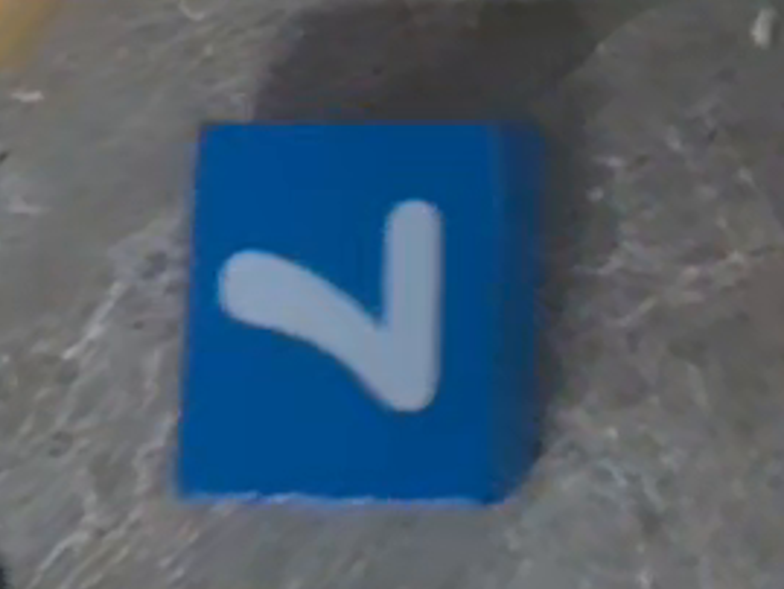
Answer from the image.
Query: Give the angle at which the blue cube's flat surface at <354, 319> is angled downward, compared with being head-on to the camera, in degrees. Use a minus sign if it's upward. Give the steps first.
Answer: Normal (right, down, forward): x=-0.30, y=0.08, z=-0.95
Result: 5
